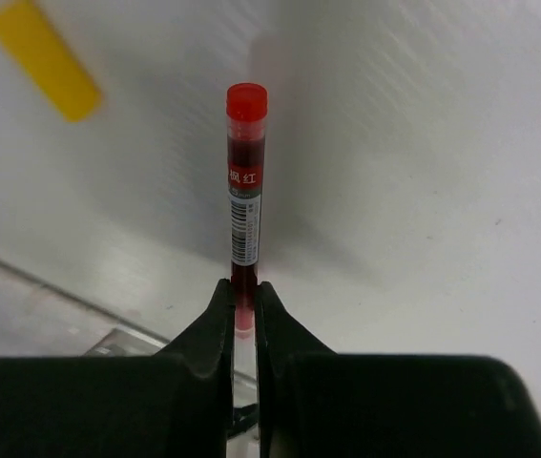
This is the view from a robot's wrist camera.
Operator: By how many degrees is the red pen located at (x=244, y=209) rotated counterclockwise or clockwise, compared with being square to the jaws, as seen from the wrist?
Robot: clockwise by 1 deg
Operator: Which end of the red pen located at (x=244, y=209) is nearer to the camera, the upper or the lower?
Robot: the upper end
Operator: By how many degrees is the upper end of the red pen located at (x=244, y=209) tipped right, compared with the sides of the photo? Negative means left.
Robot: 1
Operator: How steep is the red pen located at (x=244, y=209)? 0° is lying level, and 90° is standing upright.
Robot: 0 deg
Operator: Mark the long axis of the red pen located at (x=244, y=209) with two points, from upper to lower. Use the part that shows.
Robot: (x=246, y=83) and (x=243, y=331)
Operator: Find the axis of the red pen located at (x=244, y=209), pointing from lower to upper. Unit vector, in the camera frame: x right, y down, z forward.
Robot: x=0.06, y=-0.67, z=-0.74
